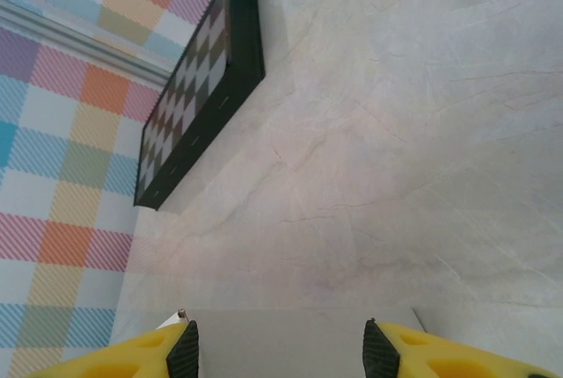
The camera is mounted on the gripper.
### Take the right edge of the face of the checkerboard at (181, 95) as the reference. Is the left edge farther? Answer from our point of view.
yes

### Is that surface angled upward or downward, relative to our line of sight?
up

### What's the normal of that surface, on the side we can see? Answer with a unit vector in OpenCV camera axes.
x=-0.80, y=-0.24, z=-0.55

